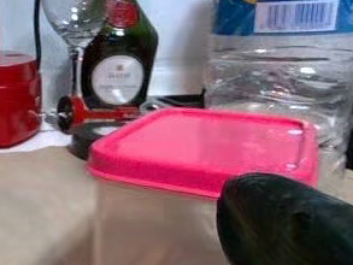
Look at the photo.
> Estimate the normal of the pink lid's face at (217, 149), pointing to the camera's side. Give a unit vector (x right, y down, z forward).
x=0.06, y=-0.97, z=-0.23
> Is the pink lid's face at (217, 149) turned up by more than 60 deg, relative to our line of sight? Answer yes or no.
yes
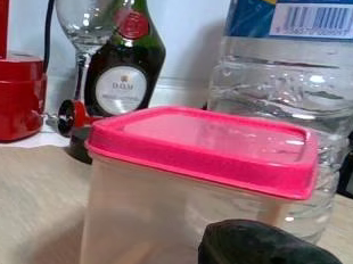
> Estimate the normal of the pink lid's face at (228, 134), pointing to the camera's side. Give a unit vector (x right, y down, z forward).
x=0.18, y=-0.97, z=-0.16
